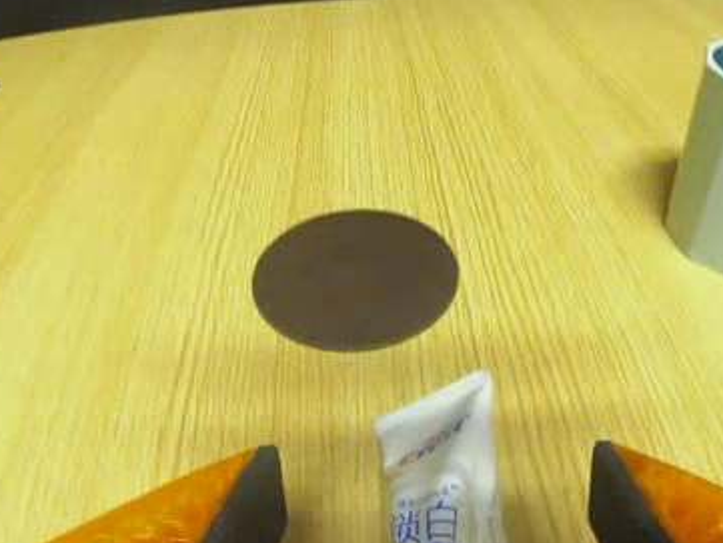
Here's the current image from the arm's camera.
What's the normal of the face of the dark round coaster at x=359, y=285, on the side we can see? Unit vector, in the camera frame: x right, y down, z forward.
(-0.06, -0.68, -0.73)
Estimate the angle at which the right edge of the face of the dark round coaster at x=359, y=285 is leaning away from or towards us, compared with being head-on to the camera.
5 degrees towards us.
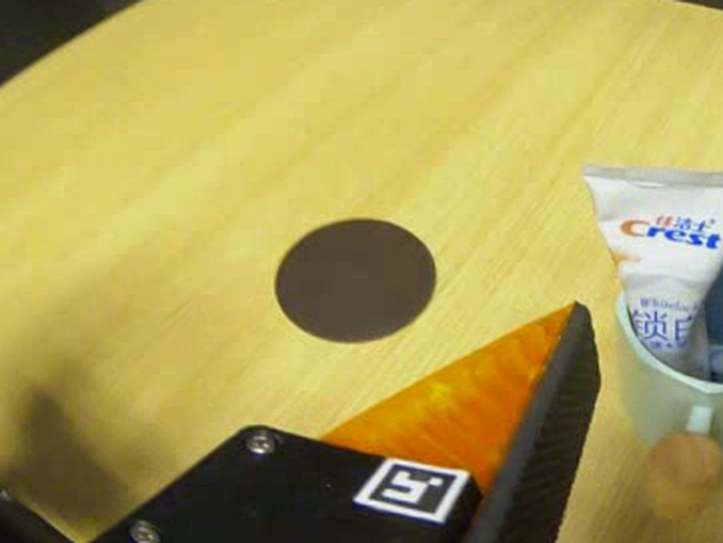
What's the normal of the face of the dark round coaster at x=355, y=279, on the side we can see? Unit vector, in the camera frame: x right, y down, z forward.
(-0.28, -0.57, -0.77)
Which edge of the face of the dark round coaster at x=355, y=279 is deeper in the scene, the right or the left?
The left edge.
